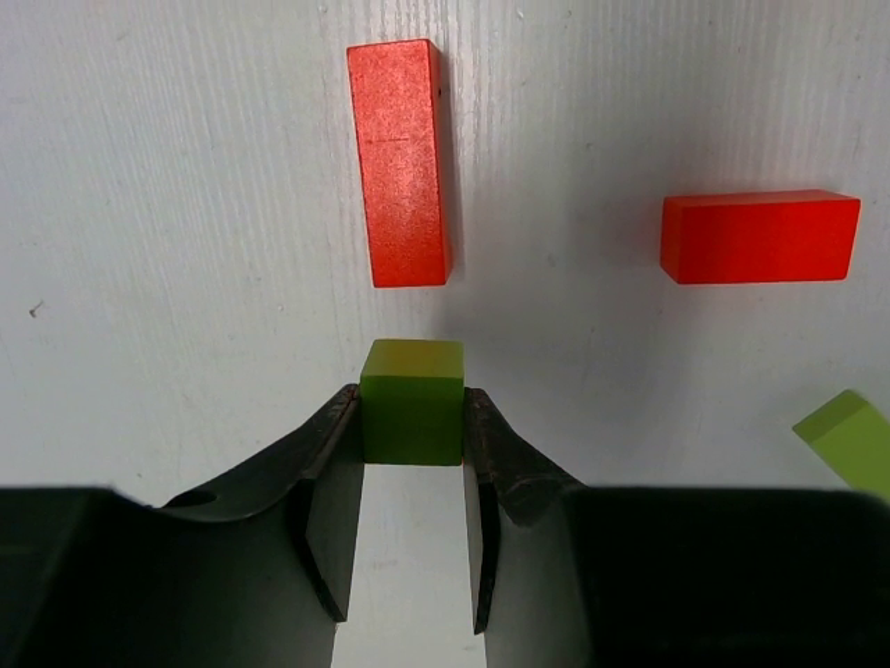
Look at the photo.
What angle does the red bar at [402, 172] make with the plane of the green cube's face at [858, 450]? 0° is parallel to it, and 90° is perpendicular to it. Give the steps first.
Ends: upper [389, 42]; lower [413, 287]
Axis, lower to upper (right, down, forward): x=-0.08, y=-0.94, z=-0.35
Other normal: x=-0.07, y=0.31, z=-0.95
Result: 2°

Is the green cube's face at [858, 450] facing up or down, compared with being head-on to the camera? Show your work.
Normal (right, down, forward): x=-0.07, y=0.31, z=-0.95
Result: down

